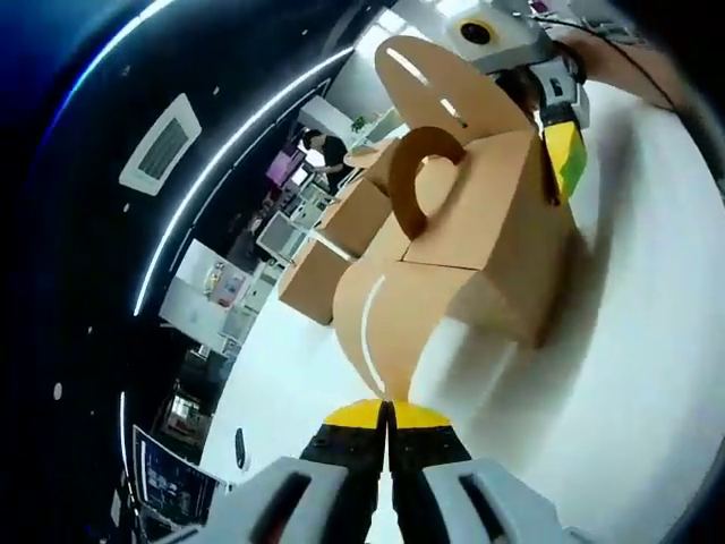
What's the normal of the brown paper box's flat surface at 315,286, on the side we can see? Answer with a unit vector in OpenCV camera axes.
(0.33, 0.18, -0.93)
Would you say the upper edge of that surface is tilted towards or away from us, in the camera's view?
towards us
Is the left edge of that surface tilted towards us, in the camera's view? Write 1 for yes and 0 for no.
1
